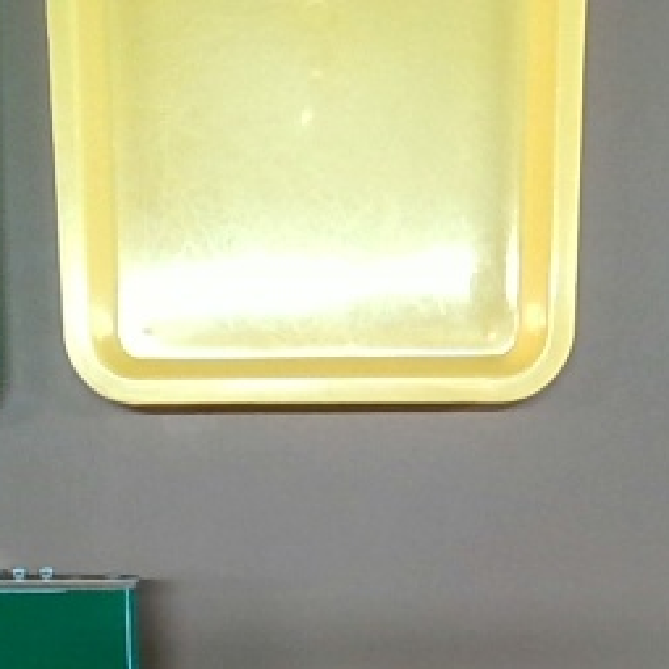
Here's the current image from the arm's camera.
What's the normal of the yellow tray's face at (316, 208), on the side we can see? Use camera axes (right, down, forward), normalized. x=0.02, y=-0.08, z=-1.00
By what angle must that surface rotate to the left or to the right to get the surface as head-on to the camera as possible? 0 deg
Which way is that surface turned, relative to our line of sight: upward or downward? Upward
